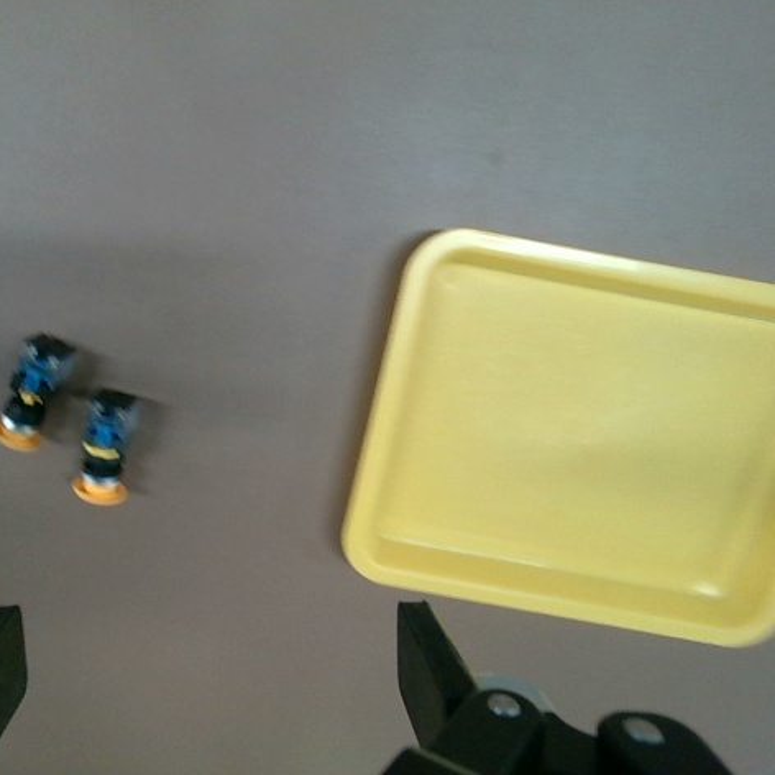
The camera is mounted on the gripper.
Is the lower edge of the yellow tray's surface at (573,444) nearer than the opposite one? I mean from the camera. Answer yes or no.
no
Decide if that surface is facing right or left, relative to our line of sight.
right
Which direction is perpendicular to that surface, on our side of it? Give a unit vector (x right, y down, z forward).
[0.15, 0.25, -0.96]
